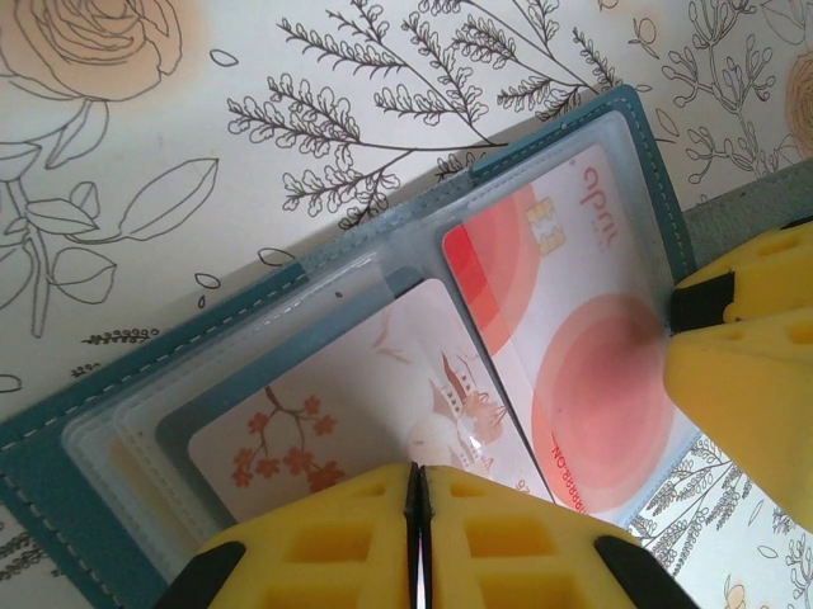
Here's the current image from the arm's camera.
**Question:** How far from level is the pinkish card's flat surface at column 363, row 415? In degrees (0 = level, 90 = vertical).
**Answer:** 3 degrees

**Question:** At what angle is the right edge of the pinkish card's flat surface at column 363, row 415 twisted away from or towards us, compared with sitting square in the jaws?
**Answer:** 24 degrees away from us

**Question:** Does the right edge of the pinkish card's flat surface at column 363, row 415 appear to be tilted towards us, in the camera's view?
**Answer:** no

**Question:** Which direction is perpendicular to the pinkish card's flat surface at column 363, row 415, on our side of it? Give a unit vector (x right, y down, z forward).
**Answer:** (0.39, 0.03, -0.92)

